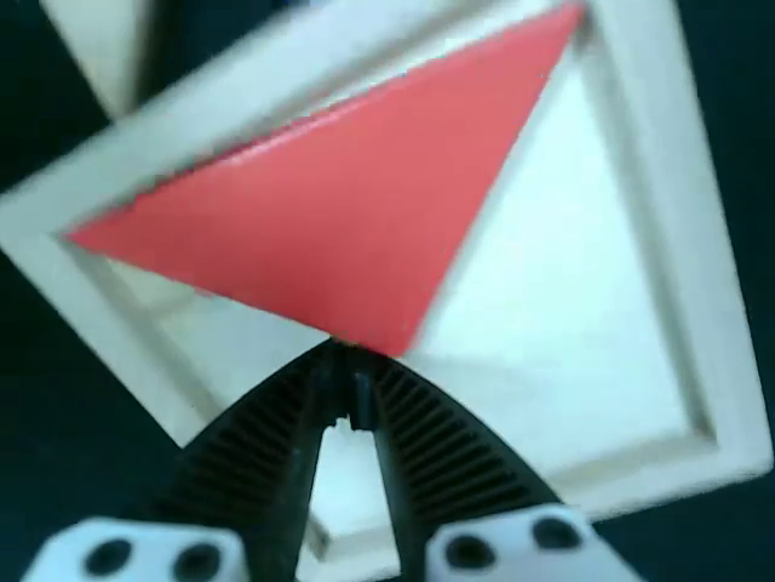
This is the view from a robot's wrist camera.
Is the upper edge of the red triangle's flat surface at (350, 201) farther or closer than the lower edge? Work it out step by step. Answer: Normal (right, down, forward): [0.02, 0.48, -0.88]
Result: Closer
